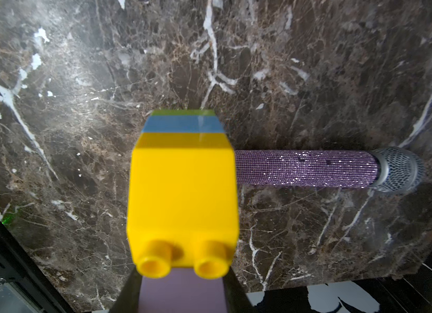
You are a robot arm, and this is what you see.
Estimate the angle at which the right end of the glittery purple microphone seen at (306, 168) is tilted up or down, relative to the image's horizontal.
1 degree down

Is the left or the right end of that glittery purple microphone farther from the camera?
the right end

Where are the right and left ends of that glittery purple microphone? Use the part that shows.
(424, 170) and (235, 167)

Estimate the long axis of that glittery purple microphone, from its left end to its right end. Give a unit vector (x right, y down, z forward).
(0.98, 0.01, 0.19)

